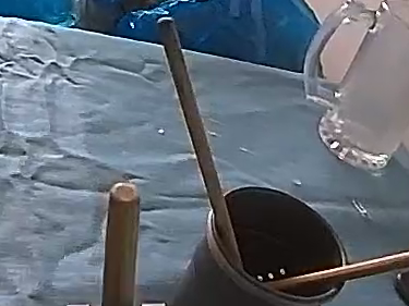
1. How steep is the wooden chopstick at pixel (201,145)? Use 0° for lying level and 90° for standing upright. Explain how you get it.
Ends: upper (163,17); lower (236,273)
Axis, lower to upper (right, down, forward): [-0.23, -0.82, -0.53]
Up: [0.36, -0.74, -0.57]
Result: 55°
